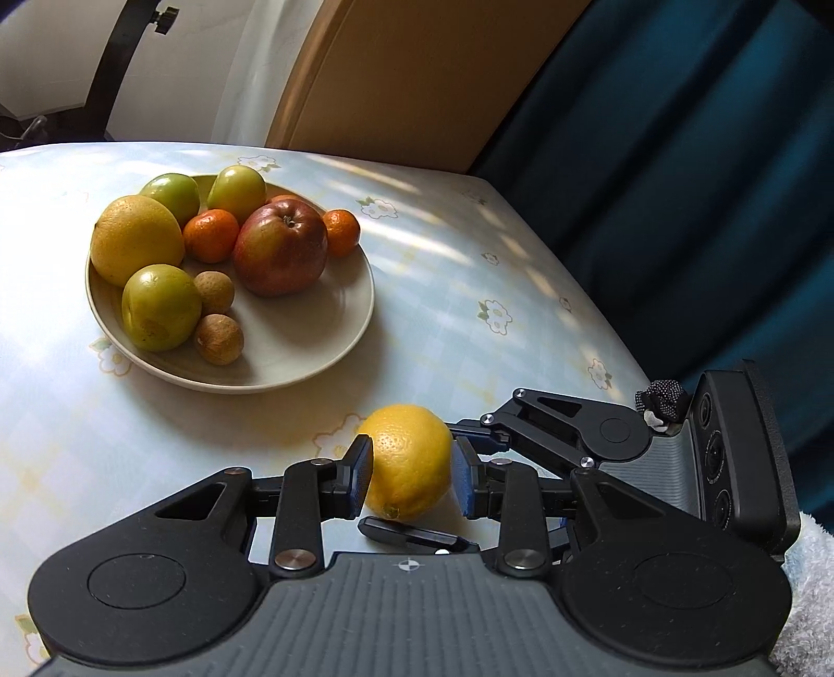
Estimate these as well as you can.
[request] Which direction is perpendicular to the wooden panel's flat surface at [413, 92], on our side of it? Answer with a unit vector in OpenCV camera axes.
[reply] [0.44, 0.80, -0.41]
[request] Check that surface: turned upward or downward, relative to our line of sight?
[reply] down
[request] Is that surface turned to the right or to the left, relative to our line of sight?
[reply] right
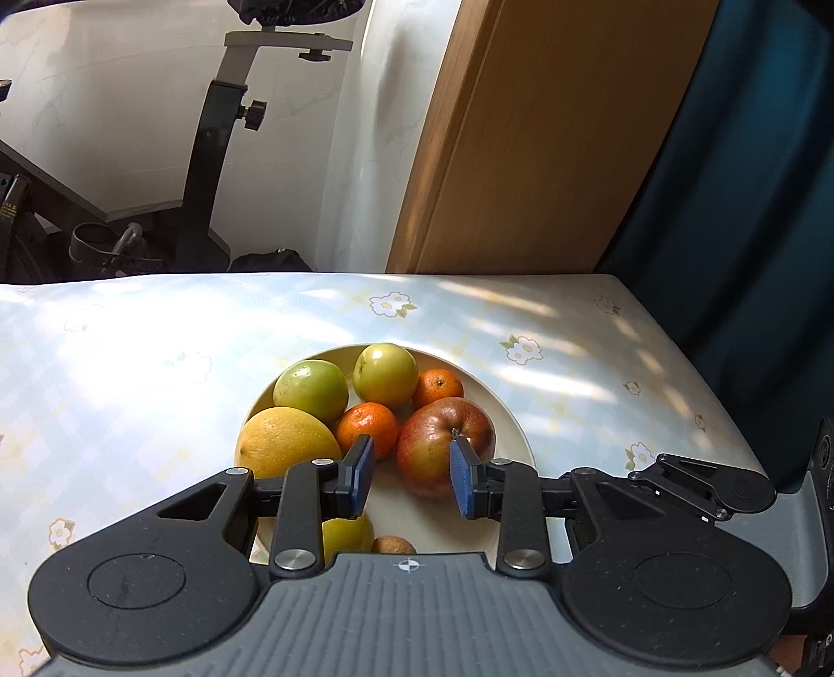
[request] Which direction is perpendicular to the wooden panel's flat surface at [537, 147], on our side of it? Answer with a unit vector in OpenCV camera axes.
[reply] [0.31, 0.72, -0.62]
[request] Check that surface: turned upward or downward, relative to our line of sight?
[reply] down
